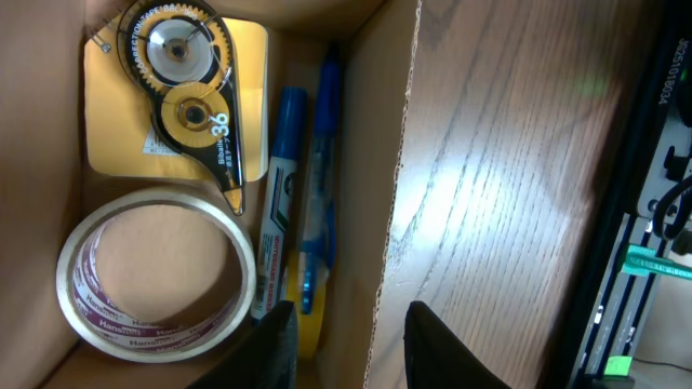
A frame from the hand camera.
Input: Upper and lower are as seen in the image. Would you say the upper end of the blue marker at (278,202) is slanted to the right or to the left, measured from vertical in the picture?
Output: right
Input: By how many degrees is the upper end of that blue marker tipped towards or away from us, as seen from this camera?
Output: 8 degrees towards
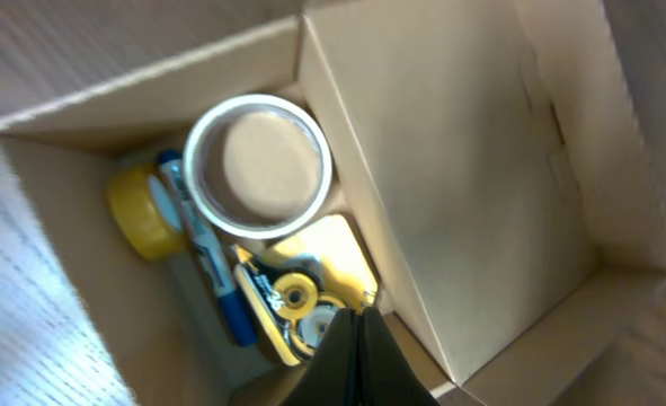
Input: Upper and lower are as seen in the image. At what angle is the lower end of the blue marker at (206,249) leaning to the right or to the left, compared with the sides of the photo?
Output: 25 degrees right
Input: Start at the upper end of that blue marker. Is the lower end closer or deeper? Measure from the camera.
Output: deeper
